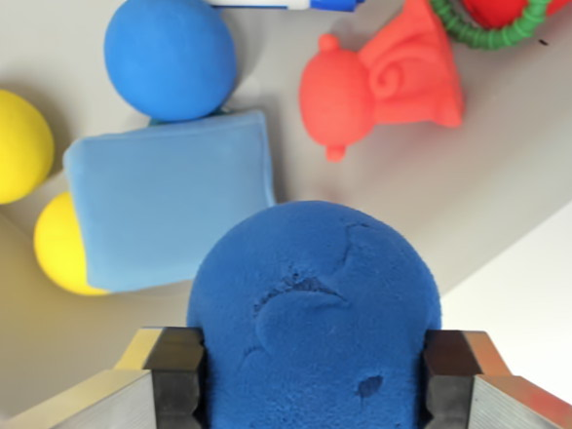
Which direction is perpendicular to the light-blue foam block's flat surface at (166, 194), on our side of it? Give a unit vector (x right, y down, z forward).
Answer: [0.35, -0.09, -0.93]
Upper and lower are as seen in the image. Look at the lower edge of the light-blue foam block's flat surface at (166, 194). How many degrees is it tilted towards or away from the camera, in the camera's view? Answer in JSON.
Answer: {"direction": "towards", "degrees": 8}
